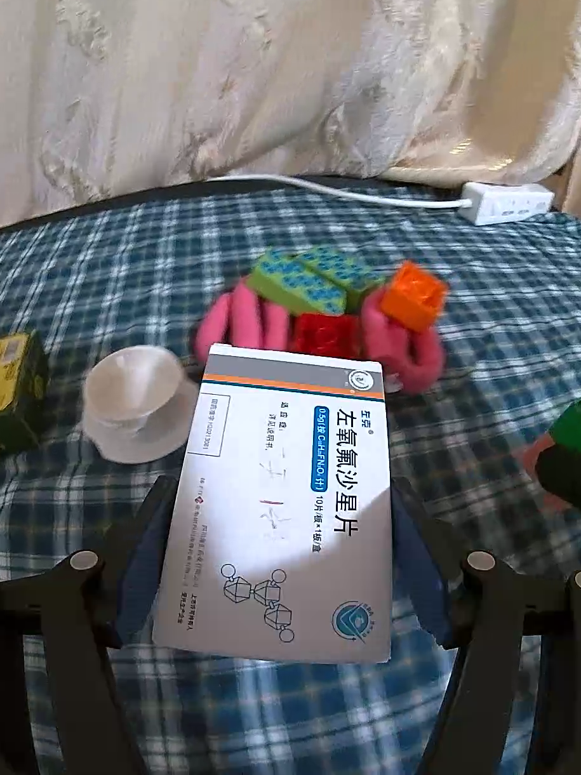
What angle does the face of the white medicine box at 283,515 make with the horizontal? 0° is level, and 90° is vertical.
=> 9 degrees
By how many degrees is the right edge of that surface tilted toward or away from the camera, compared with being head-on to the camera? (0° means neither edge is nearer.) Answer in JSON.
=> {"direction": "away", "degrees": 4}
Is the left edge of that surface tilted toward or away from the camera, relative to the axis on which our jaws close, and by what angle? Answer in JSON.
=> {"direction": "toward", "degrees": 3}
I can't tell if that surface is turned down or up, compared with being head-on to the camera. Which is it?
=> up
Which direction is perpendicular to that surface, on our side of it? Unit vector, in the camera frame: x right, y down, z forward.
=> [0.09, -0.54, -0.84]
